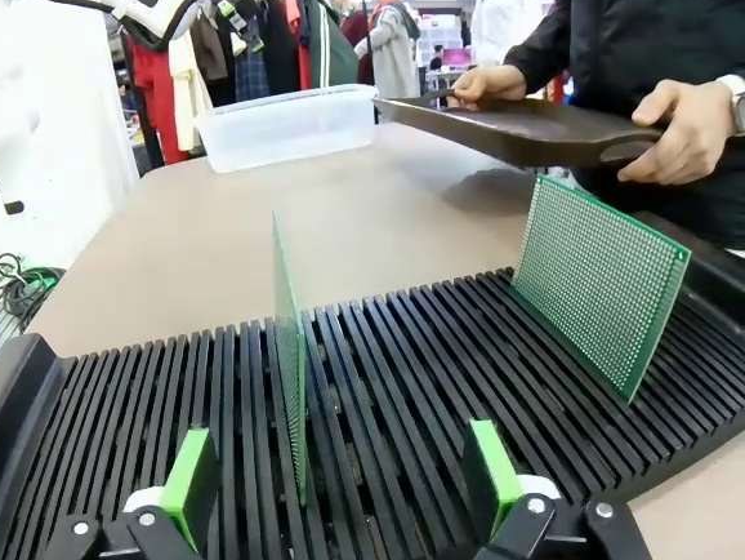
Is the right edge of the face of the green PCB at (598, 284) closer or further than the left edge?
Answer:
Closer
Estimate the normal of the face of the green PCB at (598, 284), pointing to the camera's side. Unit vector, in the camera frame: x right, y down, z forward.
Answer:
x=-0.96, y=0.00, z=-0.27
